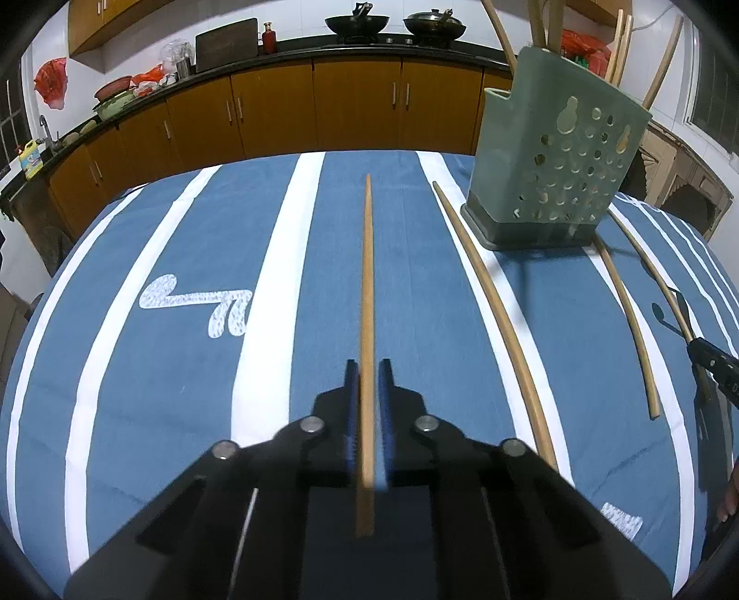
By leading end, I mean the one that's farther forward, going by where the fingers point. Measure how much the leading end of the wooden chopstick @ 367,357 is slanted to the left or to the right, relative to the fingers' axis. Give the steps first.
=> Ends: upper 368,174; lower 366,537
Axis, lower to upper (right, down, forward): [0.00, -0.77, 0.63]
Fingers: [-0.01, -0.26, 0.97]
Result: 0 degrees
